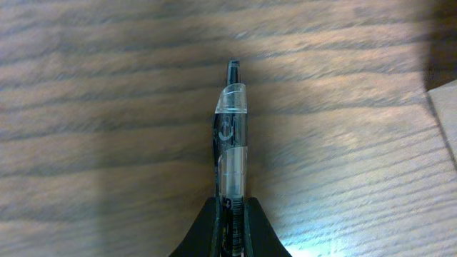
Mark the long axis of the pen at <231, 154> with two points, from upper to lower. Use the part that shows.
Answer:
<231, 60> and <231, 256>
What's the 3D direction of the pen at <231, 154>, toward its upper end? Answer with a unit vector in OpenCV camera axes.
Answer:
[0.01, -0.99, 0.14]
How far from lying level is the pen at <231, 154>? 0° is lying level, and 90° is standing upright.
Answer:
7 degrees.
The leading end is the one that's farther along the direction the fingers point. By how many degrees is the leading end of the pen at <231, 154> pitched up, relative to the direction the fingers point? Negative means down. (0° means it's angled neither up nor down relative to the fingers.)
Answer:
56
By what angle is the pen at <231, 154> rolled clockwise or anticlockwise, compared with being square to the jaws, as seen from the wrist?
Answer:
0 degrees.
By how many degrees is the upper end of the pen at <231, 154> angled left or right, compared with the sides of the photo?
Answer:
0 degrees.
